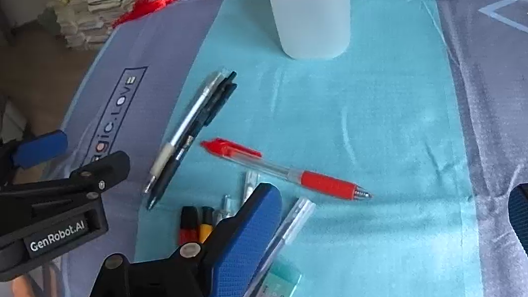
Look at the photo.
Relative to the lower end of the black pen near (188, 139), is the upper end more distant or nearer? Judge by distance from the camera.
More distant
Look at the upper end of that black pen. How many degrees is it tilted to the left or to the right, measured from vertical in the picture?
34° right
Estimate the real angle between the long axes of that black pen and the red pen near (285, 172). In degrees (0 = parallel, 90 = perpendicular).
85°
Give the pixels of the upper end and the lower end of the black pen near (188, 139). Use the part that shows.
(237, 74) and (147, 209)
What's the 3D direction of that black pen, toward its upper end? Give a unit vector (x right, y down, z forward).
x=0.52, y=-0.81, z=0.28
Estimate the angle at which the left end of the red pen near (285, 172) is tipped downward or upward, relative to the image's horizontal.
19° up
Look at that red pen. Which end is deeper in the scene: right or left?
Left
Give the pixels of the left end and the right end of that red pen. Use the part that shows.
(201, 139) and (372, 198)
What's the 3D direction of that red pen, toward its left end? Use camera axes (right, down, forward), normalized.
x=-0.83, y=-0.27, z=0.48
